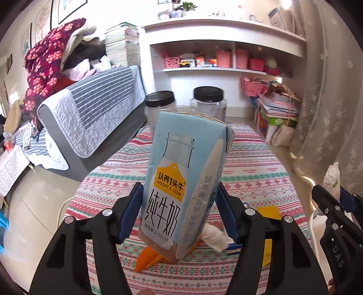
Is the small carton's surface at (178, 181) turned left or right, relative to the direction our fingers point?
left
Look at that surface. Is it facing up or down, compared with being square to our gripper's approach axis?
up
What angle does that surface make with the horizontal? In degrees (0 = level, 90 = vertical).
54 deg
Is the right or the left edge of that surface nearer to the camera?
right
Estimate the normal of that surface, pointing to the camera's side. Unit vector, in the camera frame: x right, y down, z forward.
x=-0.50, y=-0.03, z=-0.87
